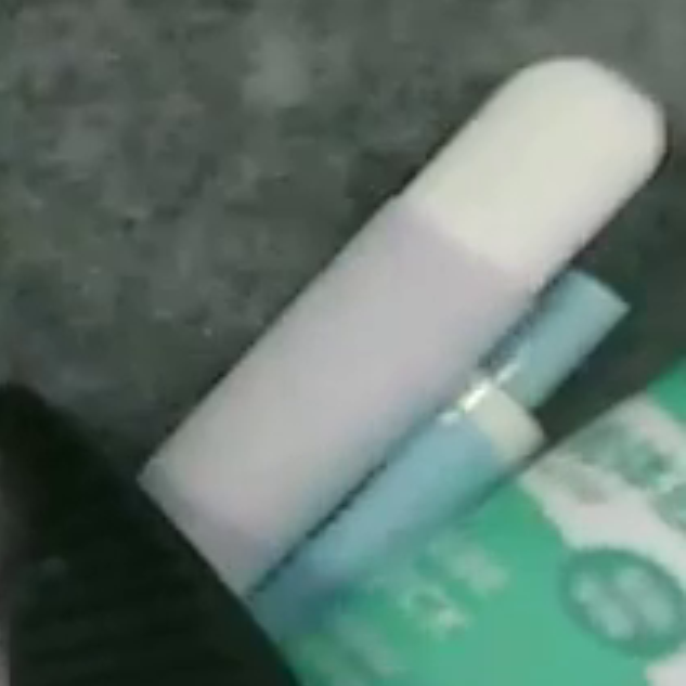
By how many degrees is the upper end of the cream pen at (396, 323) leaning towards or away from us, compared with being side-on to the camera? Towards us by 2°
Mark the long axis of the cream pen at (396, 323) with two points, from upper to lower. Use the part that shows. (623, 77) and (188, 546)
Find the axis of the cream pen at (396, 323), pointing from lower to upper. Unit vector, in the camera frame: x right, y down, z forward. x=0.64, y=-0.76, z=-0.07
